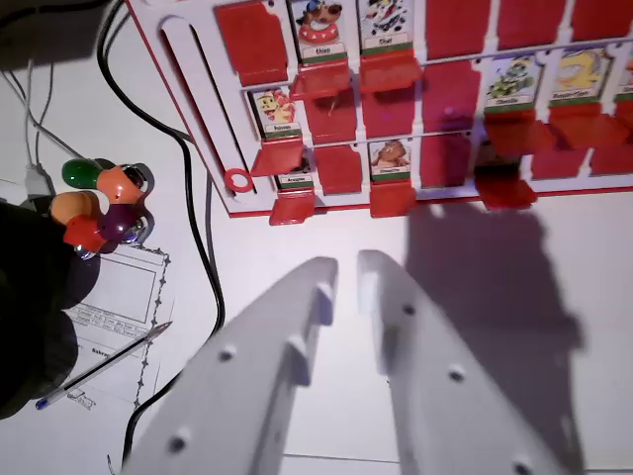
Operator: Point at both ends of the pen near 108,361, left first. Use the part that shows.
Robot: 36,407 and 170,322
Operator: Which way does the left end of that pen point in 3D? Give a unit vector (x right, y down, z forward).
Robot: (-0.83, 0.52, 0.19)
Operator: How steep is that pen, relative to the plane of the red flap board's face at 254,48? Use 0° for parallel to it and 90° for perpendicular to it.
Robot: 15 deg.
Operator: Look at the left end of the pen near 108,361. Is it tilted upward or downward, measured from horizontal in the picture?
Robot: Downward.
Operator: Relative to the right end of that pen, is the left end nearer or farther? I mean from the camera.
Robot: Farther.
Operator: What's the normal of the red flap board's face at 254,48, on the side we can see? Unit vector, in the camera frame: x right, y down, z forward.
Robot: (-0.05, 0.70, -0.71)
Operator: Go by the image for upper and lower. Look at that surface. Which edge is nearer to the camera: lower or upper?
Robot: The upper edge.
